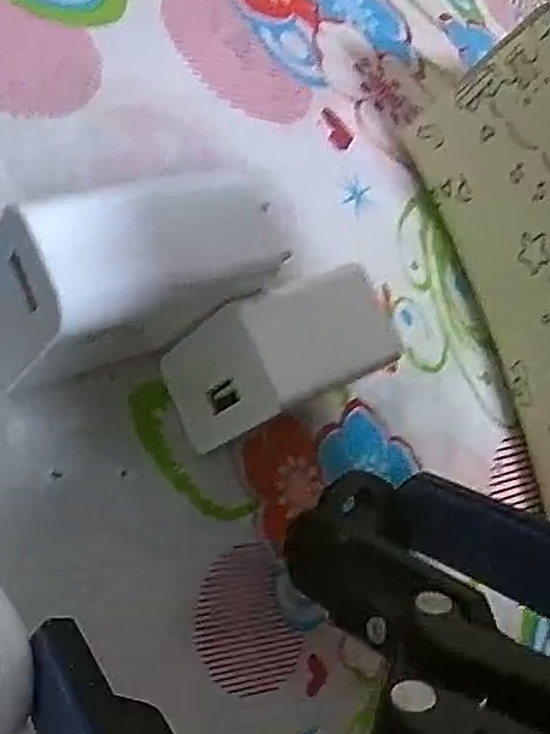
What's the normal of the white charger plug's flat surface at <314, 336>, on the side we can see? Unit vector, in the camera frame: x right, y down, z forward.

(0.58, -0.29, -0.76)

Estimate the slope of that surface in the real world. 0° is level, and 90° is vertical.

2°

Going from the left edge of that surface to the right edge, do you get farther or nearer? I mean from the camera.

farther

